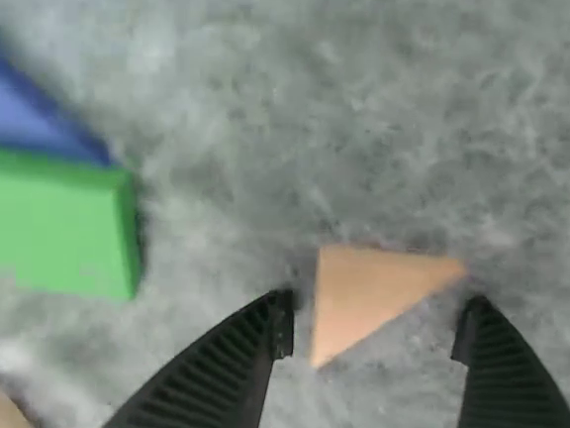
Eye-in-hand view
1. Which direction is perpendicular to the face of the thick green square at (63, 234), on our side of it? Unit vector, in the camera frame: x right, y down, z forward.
x=-0.11, y=0.53, z=-0.84
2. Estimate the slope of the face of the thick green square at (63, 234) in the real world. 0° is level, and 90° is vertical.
14°
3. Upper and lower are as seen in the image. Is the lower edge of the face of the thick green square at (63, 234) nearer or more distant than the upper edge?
more distant
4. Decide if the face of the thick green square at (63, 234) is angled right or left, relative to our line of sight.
left
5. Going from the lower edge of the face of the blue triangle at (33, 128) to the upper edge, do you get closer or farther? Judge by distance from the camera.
closer
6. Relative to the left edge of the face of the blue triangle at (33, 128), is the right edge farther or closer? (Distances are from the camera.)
closer
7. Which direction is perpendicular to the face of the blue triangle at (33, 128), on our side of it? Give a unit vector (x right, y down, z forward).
x=-0.10, y=0.30, z=-0.95
